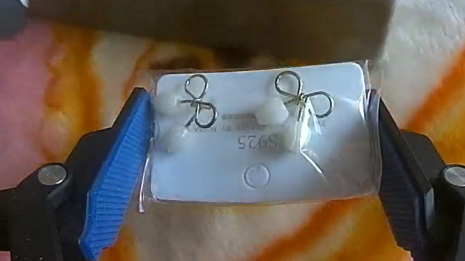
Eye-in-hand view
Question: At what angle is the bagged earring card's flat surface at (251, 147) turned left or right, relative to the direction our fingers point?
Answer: 15 degrees left

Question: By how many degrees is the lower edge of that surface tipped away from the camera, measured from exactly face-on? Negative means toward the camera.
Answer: -6

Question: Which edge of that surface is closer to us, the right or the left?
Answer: the right edge

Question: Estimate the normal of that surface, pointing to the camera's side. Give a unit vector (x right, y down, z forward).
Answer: [-0.24, -0.14, -0.96]

